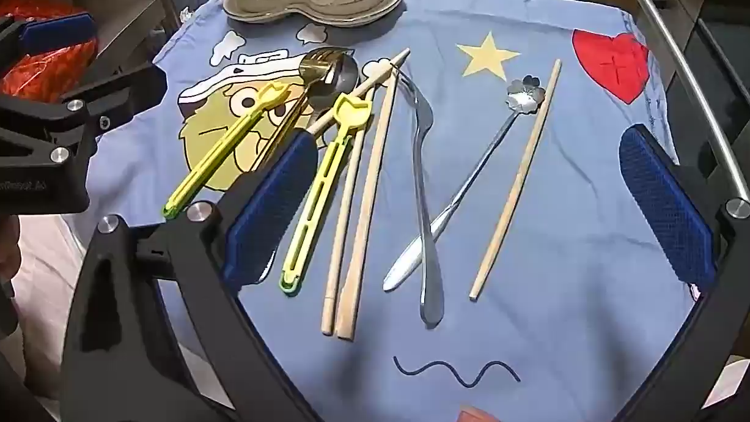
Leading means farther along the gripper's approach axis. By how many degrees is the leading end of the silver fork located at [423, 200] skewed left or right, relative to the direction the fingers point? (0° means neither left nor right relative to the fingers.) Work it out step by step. Ends: upper [418, 70]; lower [433, 328]
Axis, lower to upper (right, down, forward): (0.05, -0.88, 0.47)
Fingers: (0.20, -0.67, 0.71)
Result: 7° left
